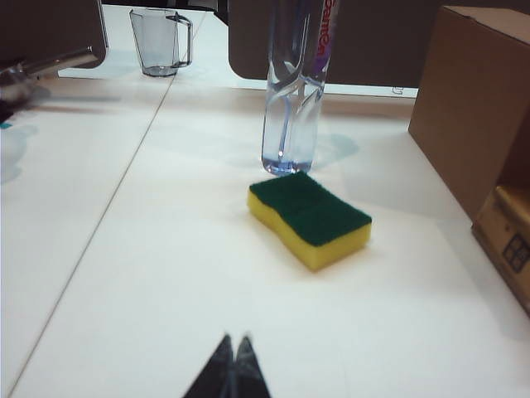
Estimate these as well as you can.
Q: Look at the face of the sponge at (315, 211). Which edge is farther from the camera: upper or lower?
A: upper
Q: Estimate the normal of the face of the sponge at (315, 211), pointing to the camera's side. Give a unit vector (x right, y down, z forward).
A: x=0.05, y=-0.82, z=-0.57
